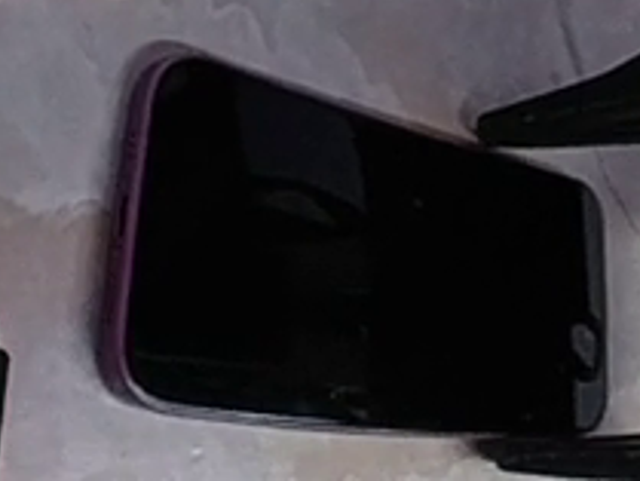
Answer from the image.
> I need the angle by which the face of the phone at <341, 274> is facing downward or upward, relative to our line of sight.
upward by 4 deg
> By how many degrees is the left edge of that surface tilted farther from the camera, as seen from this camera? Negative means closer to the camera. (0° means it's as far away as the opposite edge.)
-43
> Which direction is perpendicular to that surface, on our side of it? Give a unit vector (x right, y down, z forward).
[0.67, -0.07, -0.74]
